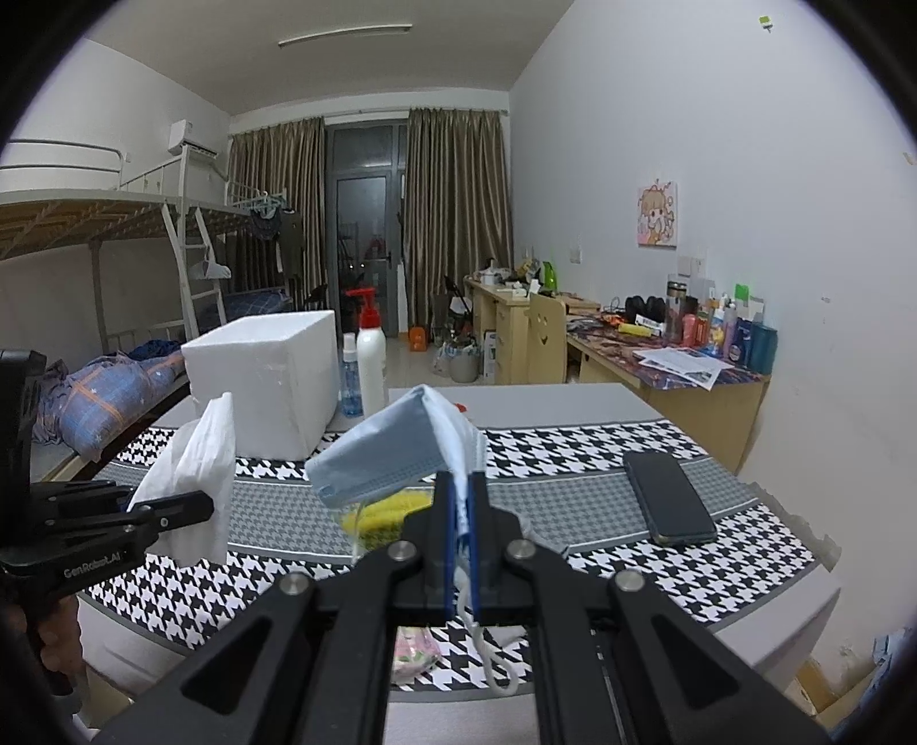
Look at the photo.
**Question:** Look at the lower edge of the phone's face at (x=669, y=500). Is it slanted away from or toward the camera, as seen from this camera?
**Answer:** toward

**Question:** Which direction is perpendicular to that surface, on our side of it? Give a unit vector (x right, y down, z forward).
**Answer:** x=0.00, y=-0.95, z=-0.32

